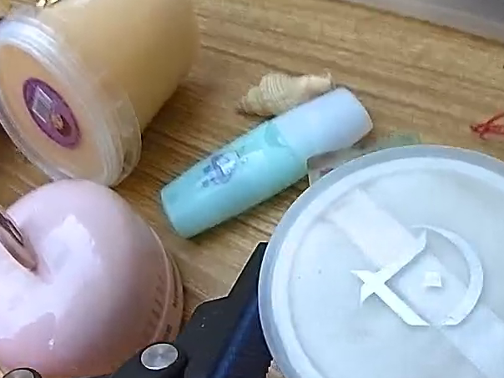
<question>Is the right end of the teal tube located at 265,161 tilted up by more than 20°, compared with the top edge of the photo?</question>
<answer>Yep.</answer>
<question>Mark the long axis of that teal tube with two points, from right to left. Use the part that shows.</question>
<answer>362,102 and 169,222</answer>
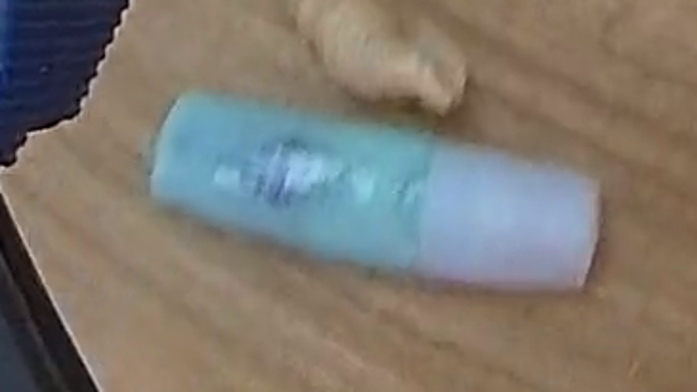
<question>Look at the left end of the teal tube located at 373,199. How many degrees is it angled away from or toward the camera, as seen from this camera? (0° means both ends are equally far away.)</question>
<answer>4° away.</answer>
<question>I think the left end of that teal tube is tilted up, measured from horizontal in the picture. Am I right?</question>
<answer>Yep.</answer>
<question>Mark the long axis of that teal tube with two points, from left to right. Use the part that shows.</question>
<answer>153,136 and 599,241</answer>
